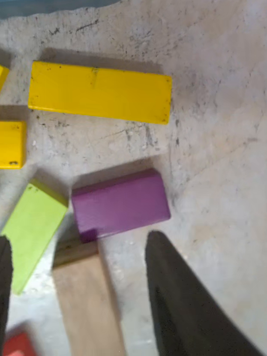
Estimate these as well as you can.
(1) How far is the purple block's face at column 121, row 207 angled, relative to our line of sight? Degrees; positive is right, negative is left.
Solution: 8
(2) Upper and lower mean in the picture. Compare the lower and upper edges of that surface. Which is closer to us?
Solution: Upper.
